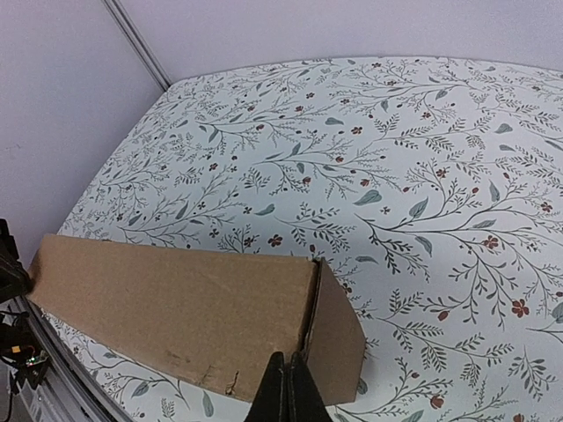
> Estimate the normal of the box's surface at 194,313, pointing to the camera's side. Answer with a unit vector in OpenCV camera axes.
x=-0.32, y=-0.57, z=-0.75
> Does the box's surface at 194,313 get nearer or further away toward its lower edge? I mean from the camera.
nearer
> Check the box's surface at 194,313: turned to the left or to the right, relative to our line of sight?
to the left
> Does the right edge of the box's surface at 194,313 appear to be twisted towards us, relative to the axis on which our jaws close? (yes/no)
yes
